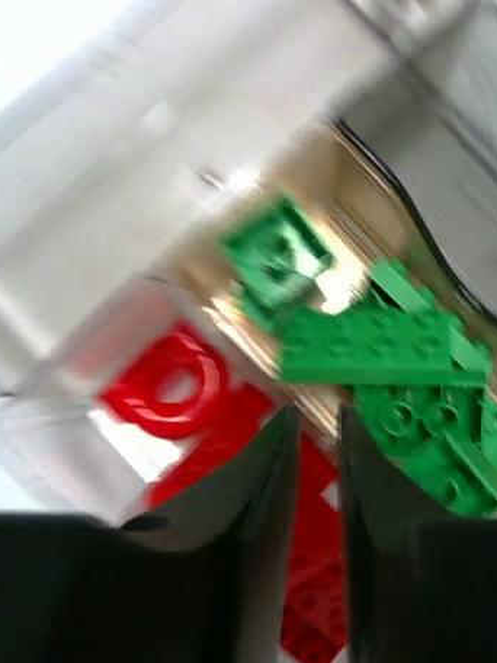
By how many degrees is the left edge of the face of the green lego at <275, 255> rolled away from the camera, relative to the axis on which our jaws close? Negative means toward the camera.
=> -6
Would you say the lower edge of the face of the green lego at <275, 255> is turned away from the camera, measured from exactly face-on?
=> No
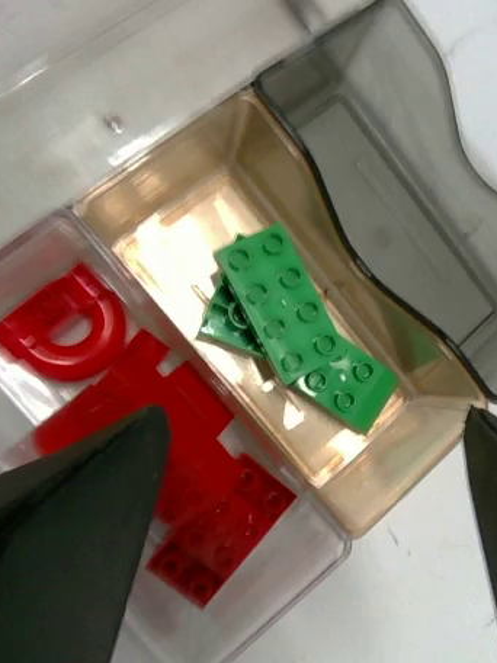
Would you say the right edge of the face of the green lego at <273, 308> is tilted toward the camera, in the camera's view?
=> No
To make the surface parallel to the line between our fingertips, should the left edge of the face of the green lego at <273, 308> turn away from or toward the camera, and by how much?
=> Turn it 18° away from the camera
